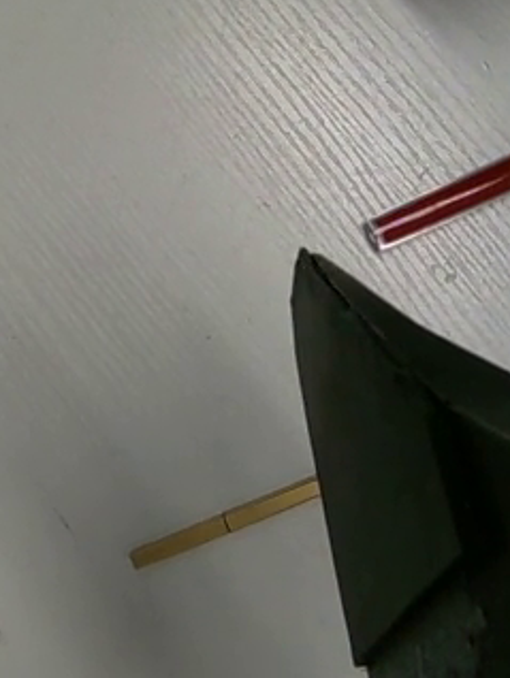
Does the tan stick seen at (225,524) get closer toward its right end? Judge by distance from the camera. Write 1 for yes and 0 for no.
1
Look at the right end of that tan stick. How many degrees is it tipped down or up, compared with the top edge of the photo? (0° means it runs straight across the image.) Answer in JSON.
{"direction": "up", "degrees": 22}
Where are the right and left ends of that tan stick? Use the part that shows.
(319,486) and (130,562)
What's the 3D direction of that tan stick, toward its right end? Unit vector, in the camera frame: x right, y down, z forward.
(0.90, -0.41, -0.13)
